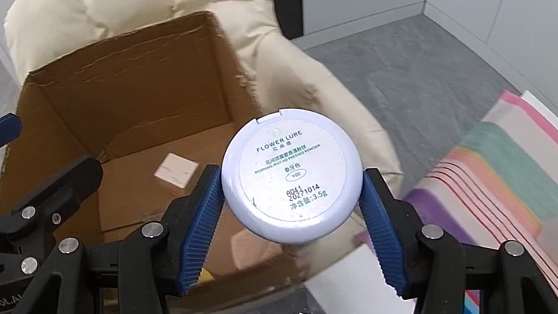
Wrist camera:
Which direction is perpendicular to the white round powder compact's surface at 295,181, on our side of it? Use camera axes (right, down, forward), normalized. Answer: x=-0.04, y=-0.35, z=-0.94
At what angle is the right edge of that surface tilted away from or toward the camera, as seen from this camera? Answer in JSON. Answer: {"direction": "none", "degrees": 0}
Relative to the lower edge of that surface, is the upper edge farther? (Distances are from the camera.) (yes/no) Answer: Yes.
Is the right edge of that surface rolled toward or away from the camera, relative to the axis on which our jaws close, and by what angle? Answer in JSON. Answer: {"direction": "toward", "degrees": 1}
